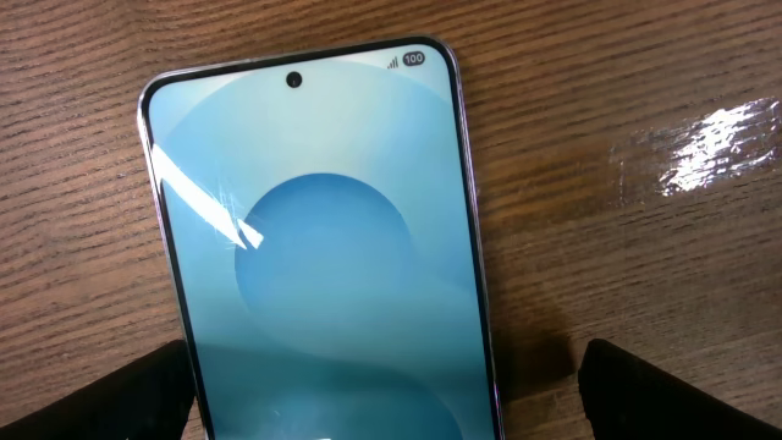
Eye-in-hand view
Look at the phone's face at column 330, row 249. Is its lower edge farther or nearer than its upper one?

farther

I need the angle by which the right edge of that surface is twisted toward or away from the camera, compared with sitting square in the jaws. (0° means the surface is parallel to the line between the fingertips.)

away by 2°

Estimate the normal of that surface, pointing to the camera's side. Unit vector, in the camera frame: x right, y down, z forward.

[0.02, 0.10, -0.99]

